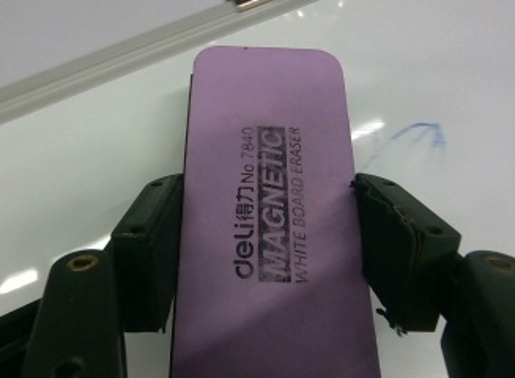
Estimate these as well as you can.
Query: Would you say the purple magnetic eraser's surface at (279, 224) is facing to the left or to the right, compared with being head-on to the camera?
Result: right
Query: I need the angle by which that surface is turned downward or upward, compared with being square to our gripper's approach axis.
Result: up by 40 degrees
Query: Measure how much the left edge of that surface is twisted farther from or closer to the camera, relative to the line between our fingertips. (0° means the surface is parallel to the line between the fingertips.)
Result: closer by 2 degrees
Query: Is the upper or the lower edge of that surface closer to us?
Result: lower
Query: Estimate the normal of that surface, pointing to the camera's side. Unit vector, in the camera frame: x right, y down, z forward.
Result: [0.09, -0.36, -0.93]
